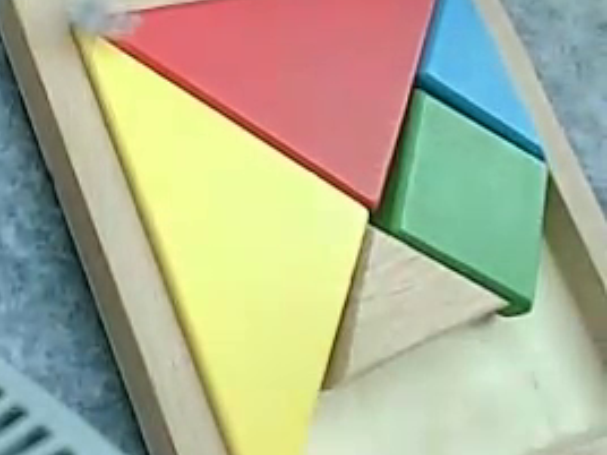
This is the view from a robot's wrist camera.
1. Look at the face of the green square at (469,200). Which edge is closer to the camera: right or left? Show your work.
Normal (right, down, forward): x=0.62, y=-0.28, z=-0.74
Result: Left.
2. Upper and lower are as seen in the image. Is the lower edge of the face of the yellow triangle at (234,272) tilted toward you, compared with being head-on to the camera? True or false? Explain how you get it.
Normal (right, down, forward): x=0.59, y=-0.24, z=-0.77
Result: True.
